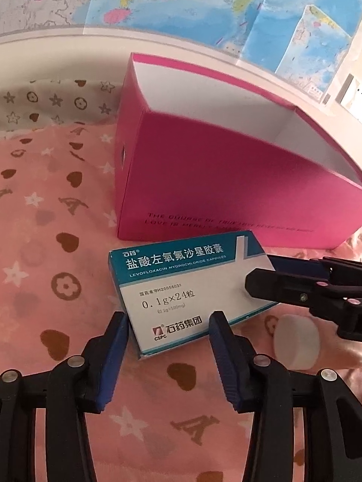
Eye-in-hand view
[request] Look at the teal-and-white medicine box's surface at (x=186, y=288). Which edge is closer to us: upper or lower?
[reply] Lower
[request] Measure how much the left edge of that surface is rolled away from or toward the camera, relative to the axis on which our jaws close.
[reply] 17° toward
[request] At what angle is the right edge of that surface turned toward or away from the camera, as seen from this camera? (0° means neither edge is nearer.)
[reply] 23° away
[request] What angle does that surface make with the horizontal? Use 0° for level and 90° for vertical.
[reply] 5°
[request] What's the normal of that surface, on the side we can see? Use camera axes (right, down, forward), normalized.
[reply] (0.35, -0.55, -0.76)
